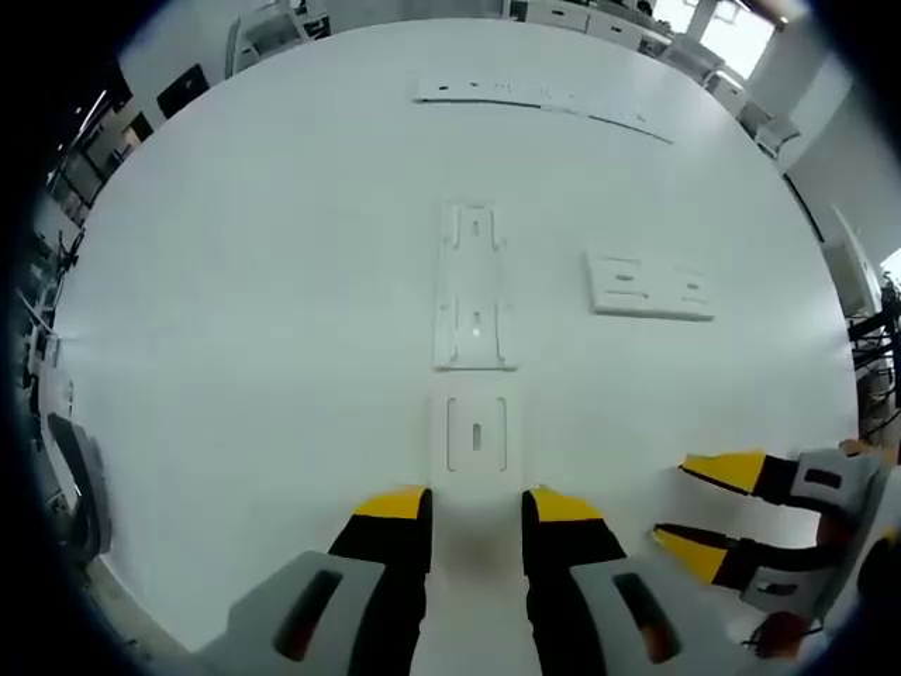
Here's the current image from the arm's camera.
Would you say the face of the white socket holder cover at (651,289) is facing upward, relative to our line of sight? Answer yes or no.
yes
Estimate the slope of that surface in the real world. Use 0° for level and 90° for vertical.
1°
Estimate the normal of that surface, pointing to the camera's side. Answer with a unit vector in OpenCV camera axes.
x=-0.02, y=-0.32, z=-0.95
